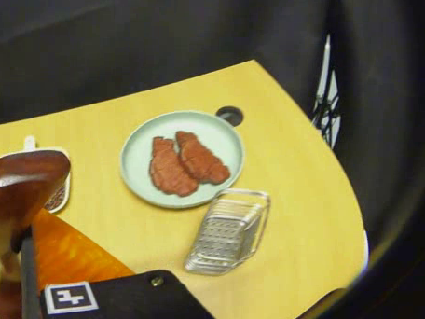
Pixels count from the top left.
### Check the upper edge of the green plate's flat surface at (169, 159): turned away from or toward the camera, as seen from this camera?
away from the camera

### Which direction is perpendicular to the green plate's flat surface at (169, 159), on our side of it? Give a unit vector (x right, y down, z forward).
x=0.01, y=-0.59, z=-0.81

